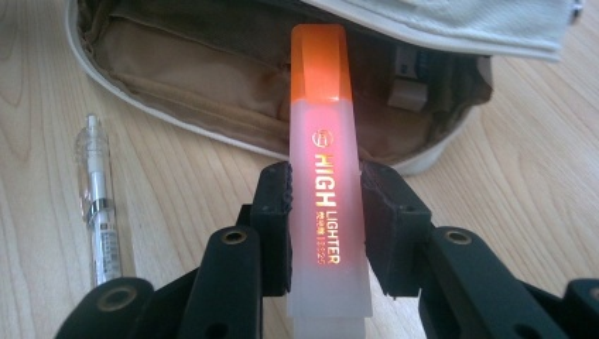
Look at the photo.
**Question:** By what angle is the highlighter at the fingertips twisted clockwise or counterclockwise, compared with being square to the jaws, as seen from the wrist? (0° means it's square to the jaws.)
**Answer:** 1 degree counterclockwise

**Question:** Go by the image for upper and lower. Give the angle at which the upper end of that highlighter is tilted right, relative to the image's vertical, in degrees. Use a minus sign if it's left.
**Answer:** -3

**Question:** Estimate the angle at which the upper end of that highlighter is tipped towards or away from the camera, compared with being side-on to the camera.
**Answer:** 24 degrees away from the camera

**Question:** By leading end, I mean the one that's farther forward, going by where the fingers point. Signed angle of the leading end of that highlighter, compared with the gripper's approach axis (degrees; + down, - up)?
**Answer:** -52

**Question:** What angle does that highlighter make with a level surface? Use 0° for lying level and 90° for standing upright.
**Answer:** 3 degrees

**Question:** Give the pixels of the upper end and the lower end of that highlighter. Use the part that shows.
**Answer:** (318, 23) and (332, 336)

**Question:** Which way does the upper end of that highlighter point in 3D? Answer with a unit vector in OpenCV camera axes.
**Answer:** [-0.01, -0.94, 0.35]

